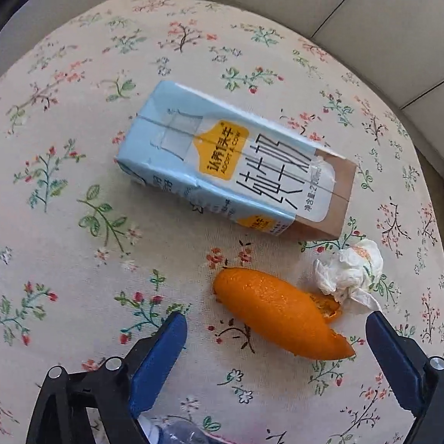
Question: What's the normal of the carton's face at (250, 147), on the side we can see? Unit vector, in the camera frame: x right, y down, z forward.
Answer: [0.14, -0.06, -0.99]

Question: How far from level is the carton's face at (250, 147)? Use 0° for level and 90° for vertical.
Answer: 14°

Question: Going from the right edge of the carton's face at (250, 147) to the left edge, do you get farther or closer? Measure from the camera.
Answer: Closer

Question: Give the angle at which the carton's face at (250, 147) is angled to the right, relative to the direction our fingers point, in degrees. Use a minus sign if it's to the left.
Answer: 21

